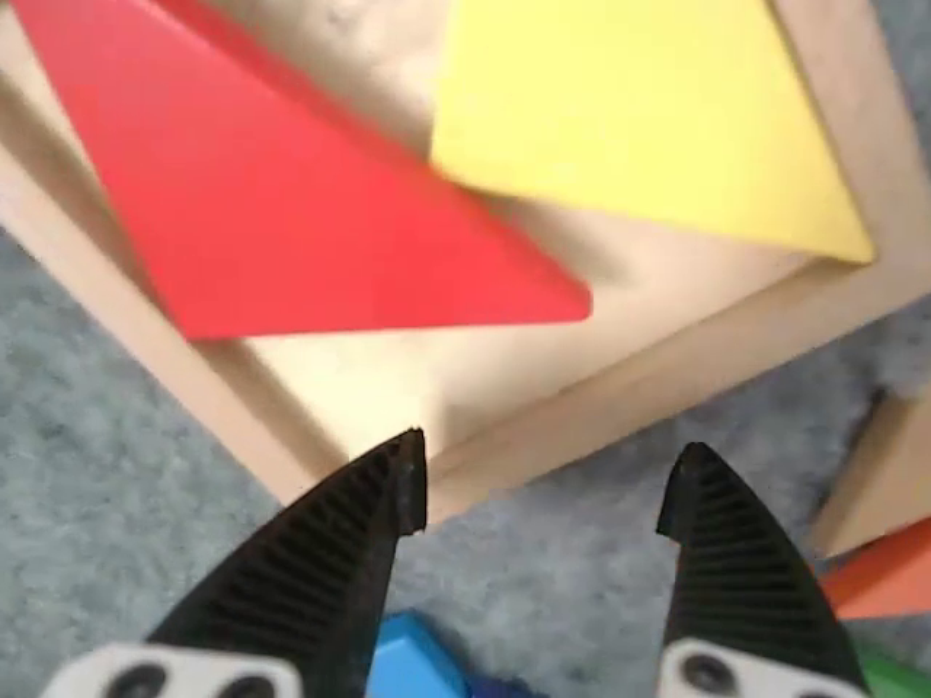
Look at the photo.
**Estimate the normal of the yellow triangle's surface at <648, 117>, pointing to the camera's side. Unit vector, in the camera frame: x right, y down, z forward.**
(-0.04, 0.46, -0.89)

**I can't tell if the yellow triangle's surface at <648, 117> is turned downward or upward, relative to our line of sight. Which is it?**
Downward

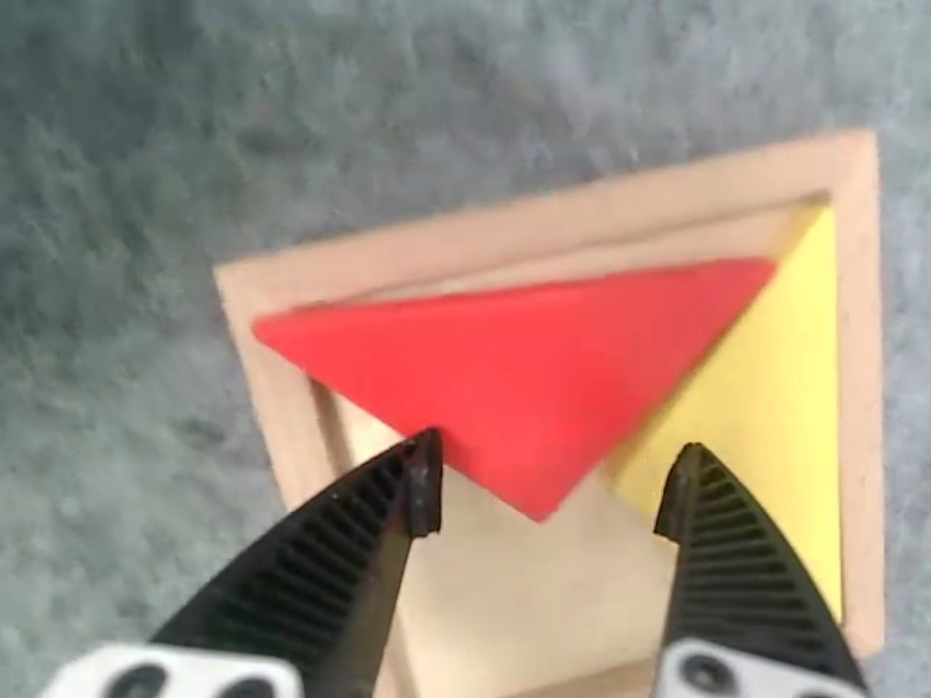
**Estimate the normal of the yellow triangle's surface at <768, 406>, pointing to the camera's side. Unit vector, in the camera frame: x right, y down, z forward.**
(0.13, 0.27, -0.95)

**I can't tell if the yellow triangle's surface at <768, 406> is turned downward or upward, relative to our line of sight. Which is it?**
Downward

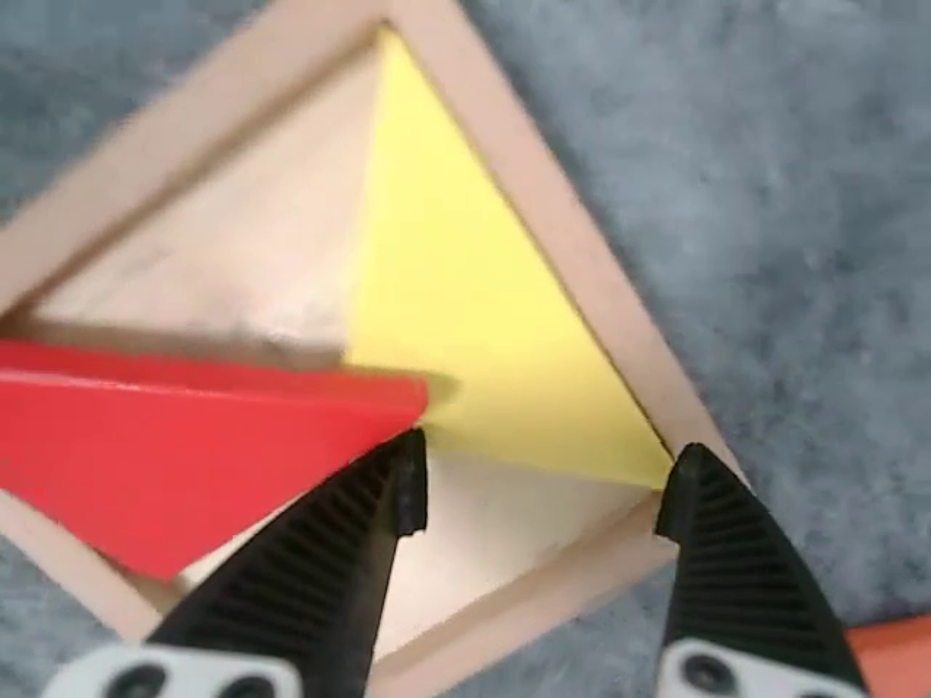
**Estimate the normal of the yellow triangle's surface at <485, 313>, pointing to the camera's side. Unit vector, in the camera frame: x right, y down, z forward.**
(0.04, 0.34, -0.94)

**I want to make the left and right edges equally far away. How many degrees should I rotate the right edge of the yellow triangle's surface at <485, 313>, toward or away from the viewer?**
Turn it 4° toward the viewer

